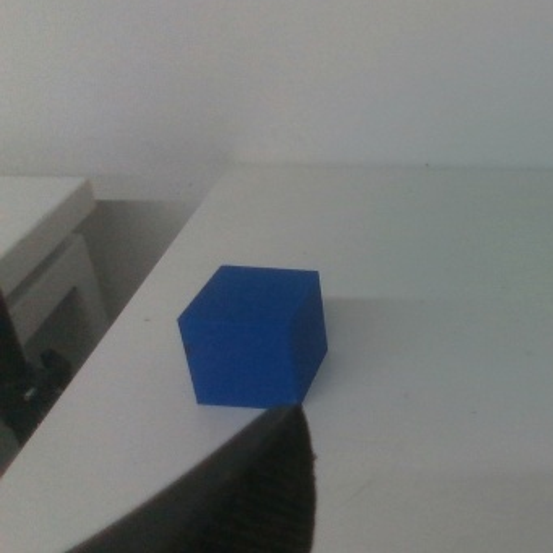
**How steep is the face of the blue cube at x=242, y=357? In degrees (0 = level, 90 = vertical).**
89°

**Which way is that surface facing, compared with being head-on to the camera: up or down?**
Down

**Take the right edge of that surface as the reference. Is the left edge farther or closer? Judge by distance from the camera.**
Farther

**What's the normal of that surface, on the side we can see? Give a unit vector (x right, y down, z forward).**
(-0.33, 0.52, -0.79)

